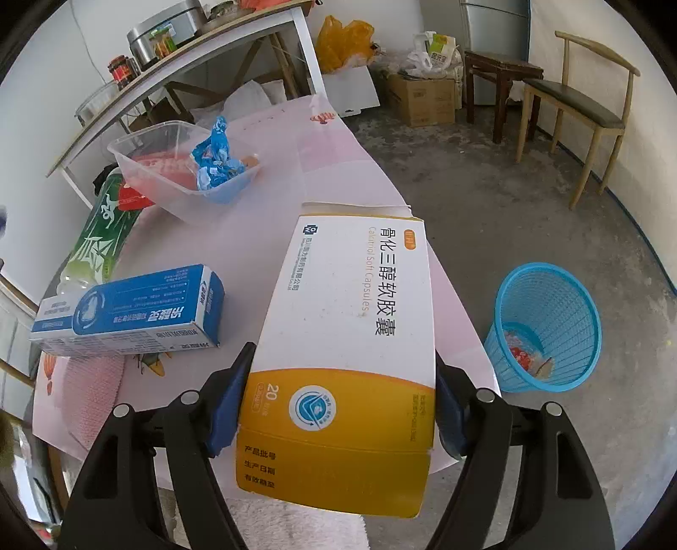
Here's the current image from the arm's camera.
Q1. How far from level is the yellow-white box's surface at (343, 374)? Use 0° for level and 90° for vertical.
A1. 10°

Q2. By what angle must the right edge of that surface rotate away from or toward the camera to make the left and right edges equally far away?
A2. turn it away from the camera by 4°

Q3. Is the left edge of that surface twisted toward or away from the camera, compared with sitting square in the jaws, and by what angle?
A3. away by 5°

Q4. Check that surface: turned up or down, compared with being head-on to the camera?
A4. up

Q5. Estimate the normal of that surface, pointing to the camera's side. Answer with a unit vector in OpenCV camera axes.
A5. (-0.08, -0.63, -0.77)

